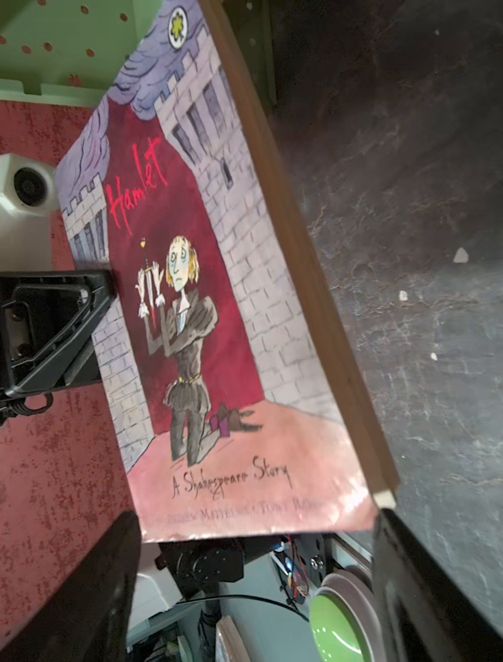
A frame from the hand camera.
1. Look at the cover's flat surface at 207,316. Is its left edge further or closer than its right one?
Further
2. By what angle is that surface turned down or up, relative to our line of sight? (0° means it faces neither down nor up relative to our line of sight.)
Down by 6 degrees
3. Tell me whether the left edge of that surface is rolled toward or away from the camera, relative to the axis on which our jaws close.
Away
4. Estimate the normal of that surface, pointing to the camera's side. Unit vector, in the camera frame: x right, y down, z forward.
x=-0.61, y=0.10, z=-0.79
